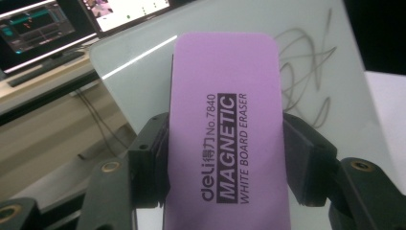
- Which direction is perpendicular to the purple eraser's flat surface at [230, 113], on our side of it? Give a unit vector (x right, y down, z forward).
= x=0.02, y=-0.05, z=-1.00
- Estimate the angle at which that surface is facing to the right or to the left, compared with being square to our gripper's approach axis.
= To the right by 1°.
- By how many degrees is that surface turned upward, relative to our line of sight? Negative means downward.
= 3
